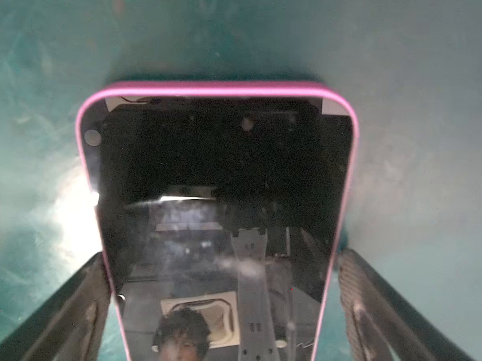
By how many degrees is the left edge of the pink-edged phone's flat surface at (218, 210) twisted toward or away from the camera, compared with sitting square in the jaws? 1° toward the camera
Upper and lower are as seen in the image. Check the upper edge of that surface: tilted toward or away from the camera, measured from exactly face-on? Toward the camera
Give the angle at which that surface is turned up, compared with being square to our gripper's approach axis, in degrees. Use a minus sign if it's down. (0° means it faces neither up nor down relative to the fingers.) 9
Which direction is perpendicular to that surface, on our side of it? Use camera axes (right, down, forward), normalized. (0.10, 0.50, -0.86)
